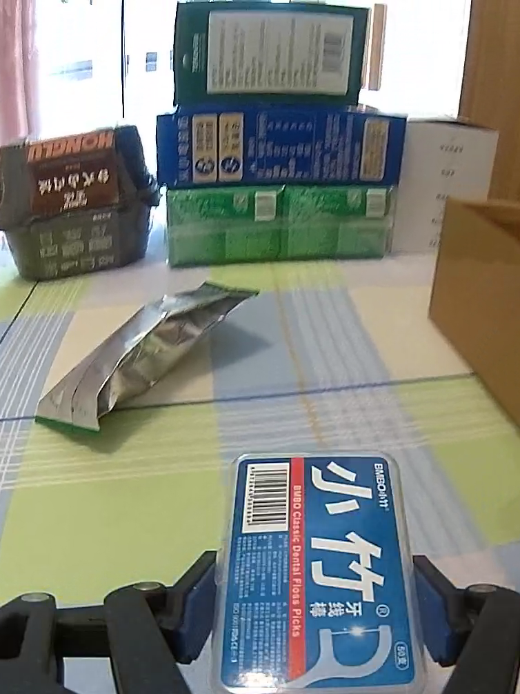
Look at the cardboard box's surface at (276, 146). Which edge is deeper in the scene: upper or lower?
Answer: Lower
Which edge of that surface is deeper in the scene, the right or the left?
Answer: Right
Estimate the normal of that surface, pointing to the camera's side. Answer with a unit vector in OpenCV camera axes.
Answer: x=0.12, y=0.51, z=-0.85
